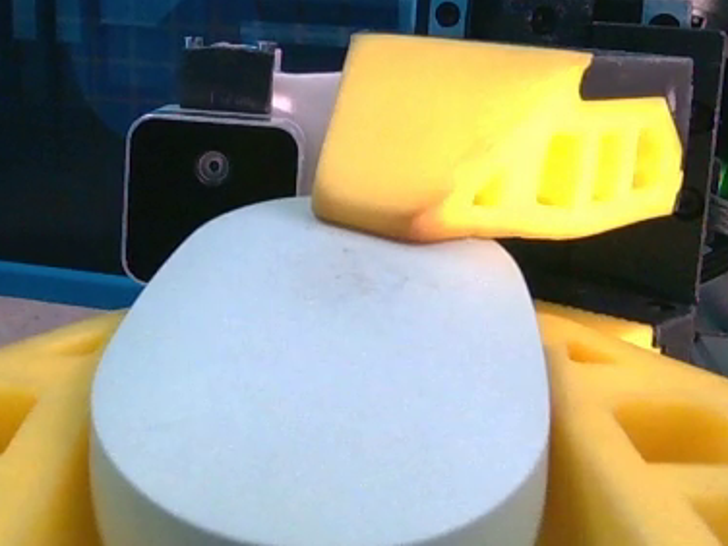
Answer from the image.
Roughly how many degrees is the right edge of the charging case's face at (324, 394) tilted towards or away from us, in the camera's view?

3 deg away from us

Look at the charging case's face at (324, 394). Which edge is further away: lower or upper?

The upper edge

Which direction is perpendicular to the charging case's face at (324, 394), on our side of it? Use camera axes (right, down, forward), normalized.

x=0.06, y=-0.81, z=-0.58

